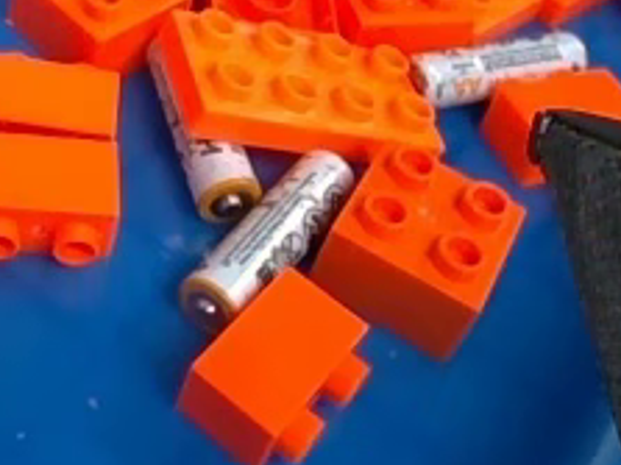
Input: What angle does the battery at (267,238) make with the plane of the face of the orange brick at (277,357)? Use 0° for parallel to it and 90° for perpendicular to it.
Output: 2 degrees
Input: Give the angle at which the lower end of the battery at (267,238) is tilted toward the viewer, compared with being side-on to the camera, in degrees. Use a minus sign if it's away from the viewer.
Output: 34
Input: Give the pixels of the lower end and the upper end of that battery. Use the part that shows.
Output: (191,317) and (342,159)
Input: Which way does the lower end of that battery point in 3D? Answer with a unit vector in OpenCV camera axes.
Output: x=-0.55, y=0.60, z=-0.58
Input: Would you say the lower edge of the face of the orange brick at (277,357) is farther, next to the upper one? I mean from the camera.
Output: no
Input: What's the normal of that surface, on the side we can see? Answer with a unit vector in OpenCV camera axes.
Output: x=0.23, y=-0.60, z=-0.77
